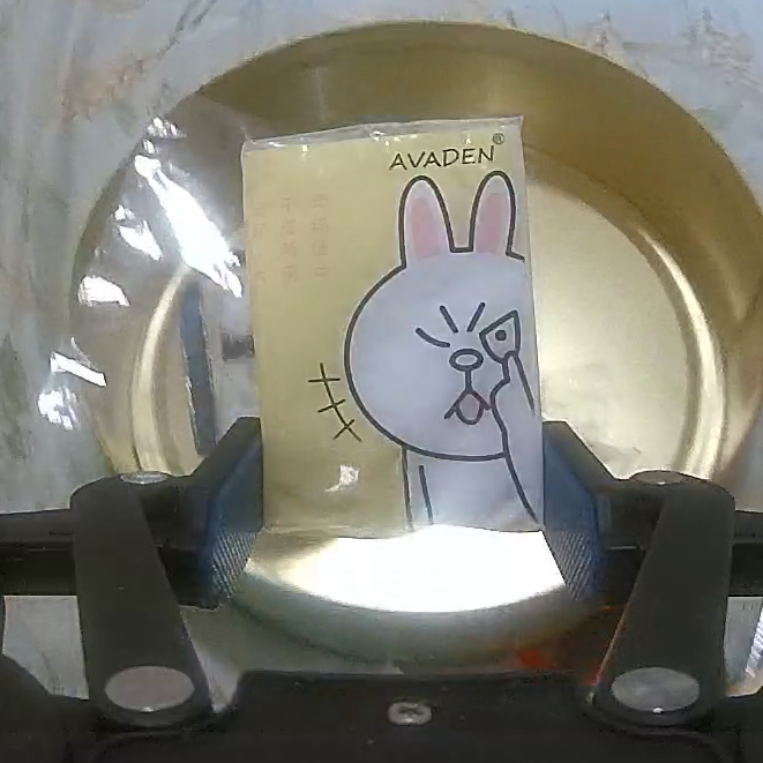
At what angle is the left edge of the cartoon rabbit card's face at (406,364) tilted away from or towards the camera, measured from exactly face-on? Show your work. Normal (right, down, forward): (-0.07, 0.09, -0.99)
Result: 2° away.
